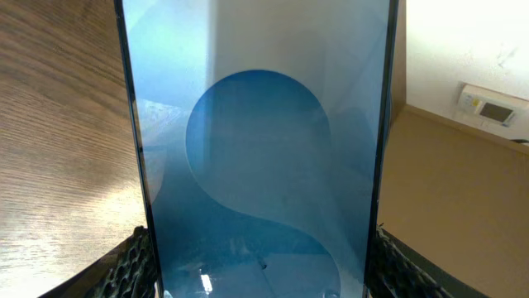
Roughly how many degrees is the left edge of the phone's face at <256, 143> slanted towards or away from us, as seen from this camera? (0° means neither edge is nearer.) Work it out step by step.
Normal (right, down, forward): x=0.04, y=0.19, z=-0.98
Result: towards us by 1 degree
